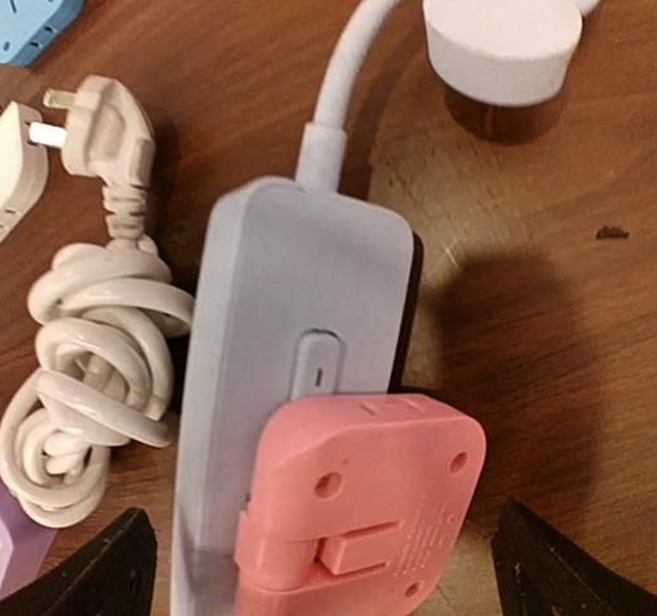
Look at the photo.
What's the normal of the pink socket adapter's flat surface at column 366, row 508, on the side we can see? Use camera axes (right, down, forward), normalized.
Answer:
(0.46, 0.13, -0.88)
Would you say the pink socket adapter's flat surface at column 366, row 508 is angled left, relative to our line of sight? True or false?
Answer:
False
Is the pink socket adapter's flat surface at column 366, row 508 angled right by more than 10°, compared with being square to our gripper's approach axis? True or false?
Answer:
True
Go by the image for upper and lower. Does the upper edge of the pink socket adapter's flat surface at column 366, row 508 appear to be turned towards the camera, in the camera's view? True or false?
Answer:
True
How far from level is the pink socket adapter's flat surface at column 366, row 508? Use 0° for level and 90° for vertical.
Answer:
46°
